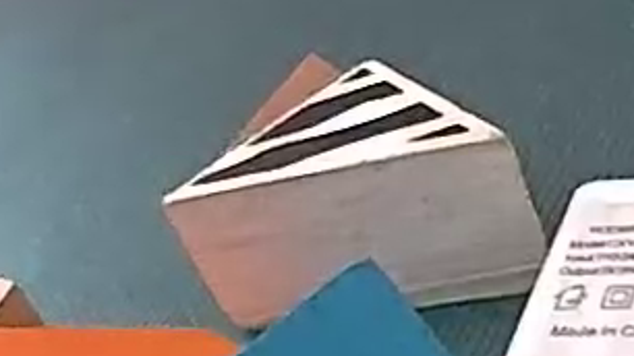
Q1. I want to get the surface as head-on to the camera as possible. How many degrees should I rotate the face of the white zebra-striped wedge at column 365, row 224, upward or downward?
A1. turn it up by 39 degrees

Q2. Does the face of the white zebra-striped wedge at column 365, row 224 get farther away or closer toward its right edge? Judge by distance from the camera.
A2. closer

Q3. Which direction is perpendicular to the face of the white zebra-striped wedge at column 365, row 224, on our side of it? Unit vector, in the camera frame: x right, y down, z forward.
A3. (-0.27, 0.58, -0.77)

